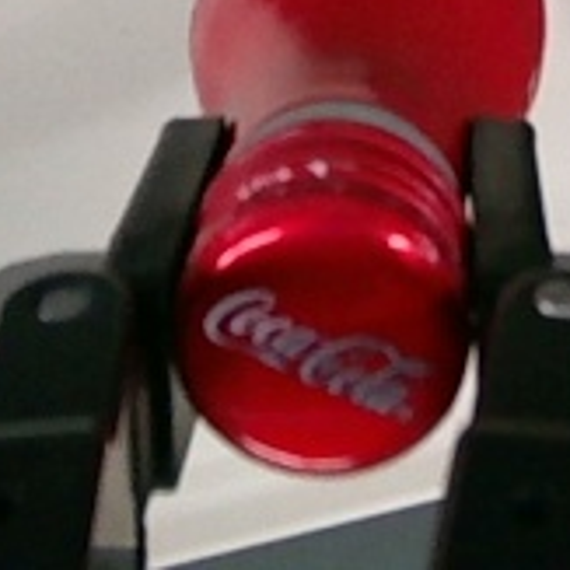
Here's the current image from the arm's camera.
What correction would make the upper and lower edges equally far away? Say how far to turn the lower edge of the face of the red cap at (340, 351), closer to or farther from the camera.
Turn it closer to the camera by 35 degrees
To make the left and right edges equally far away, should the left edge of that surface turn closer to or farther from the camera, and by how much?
Turn it closer to the camera by 2 degrees
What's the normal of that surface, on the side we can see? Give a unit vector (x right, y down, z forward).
(-0.07, 0.54, -0.84)
